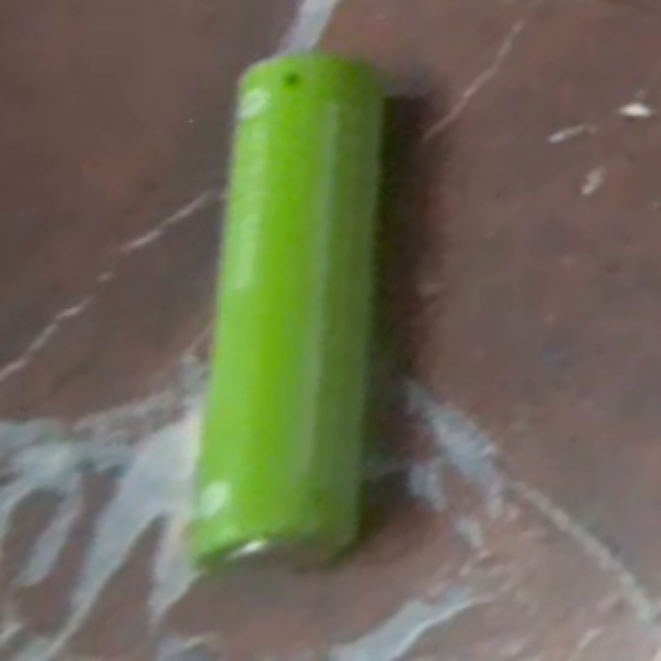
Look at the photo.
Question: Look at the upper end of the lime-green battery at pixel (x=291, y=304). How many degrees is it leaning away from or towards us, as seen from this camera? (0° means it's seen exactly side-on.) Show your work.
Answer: Ends: upper (x=314, y=53); lower (x=267, y=568)
Axis, lower to upper (right, down, forward): x=-0.01, y=-0.93, z=0.37
Result: 22 degrees away from us

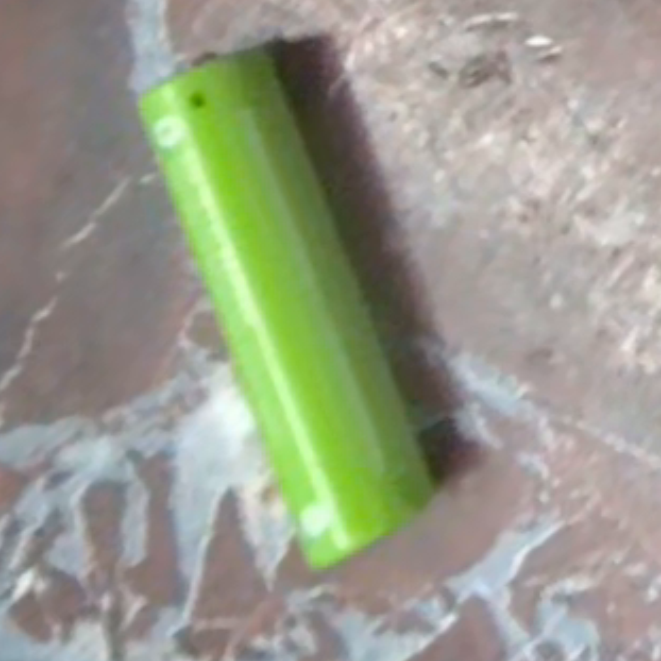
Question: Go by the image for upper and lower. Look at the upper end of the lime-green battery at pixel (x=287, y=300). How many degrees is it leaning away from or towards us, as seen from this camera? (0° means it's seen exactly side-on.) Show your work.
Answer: Ends: upper (x=197, y=66); lower (x=379, y=539)
Axis, lower to upper (right, down, forward): x=-0.41, y=-0.91, z=-0.02
Result: 0 degrees

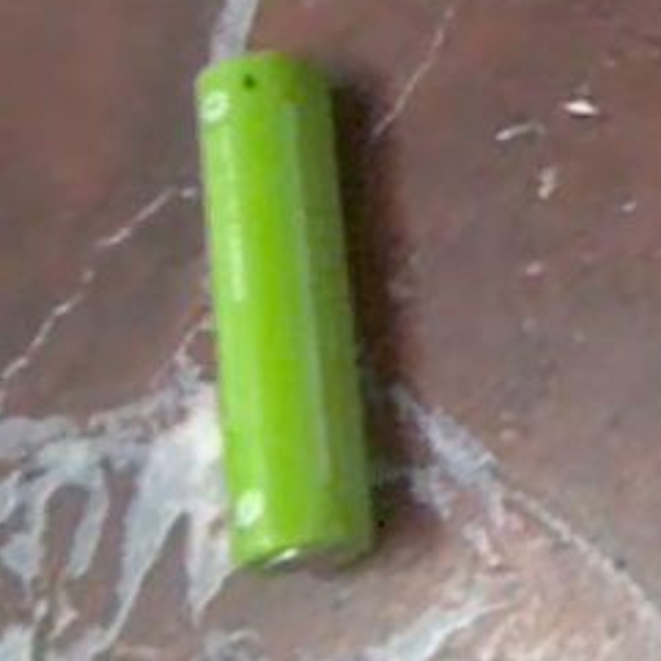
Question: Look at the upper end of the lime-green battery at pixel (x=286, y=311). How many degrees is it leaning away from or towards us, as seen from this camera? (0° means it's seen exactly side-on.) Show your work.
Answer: Ends: upper (x=262, y=53); lower (x=309, y=572)
Axis, lower to upper (right, down, forward): x=-0.12, y=-0.95, z=0.30
Result: 18 degrees away from us

